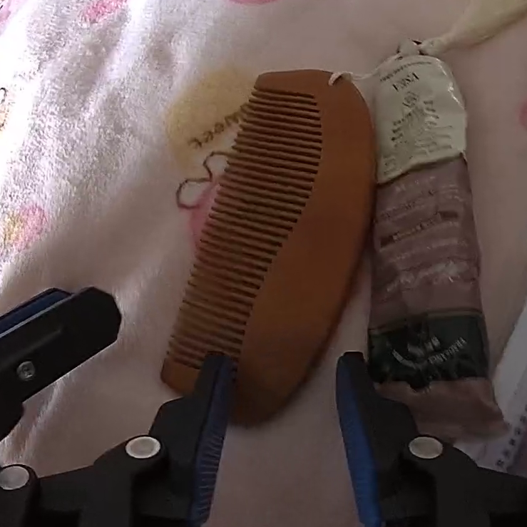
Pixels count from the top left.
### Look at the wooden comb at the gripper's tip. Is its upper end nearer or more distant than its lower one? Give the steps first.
Ends: upper (325,72); lower (236,420)
Axis, lower to upper (right, down, forward): [0.25, -0.94, 0.25]
Result: more distant

